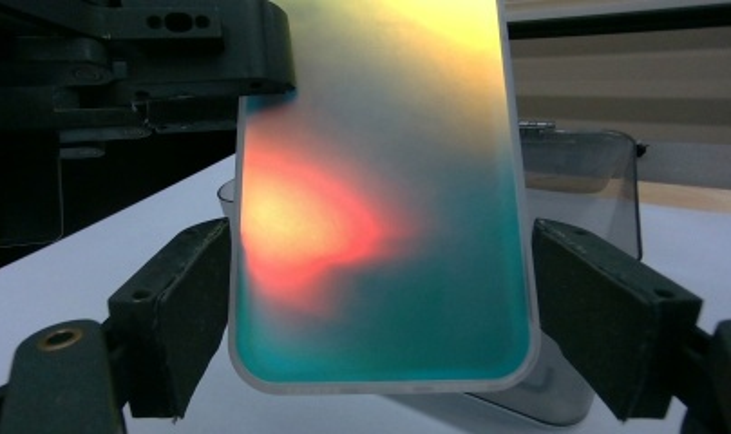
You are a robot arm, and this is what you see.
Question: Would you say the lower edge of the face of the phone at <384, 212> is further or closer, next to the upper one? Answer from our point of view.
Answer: Closer.

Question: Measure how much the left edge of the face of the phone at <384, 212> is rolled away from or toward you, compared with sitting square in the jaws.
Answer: Away by 3°.

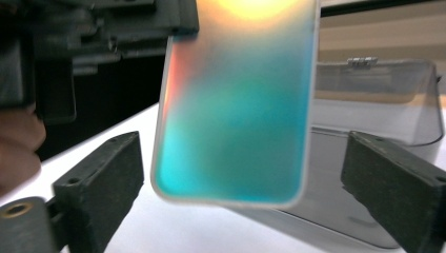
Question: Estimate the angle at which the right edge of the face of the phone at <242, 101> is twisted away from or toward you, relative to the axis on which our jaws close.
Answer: Toward by 2°.

